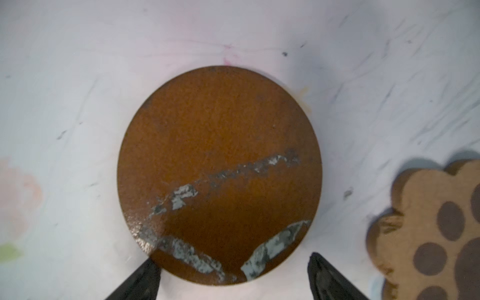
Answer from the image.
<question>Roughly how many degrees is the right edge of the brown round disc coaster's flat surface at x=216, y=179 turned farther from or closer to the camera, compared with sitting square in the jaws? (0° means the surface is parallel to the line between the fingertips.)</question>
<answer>Farther by 6°.</answer>
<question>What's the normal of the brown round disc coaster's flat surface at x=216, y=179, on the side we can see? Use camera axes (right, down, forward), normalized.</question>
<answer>x=0.13, y=-0.07, z=-0.99</answer>
